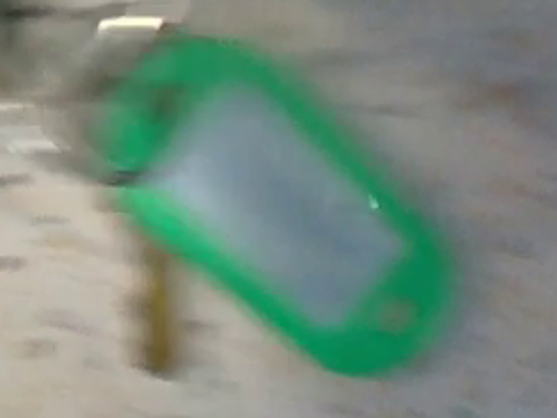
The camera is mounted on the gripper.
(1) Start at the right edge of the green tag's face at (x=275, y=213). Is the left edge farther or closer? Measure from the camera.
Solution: Closer
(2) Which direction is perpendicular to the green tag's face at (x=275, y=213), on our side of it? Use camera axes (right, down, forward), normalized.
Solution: (0.35, 0.23, -0.91)
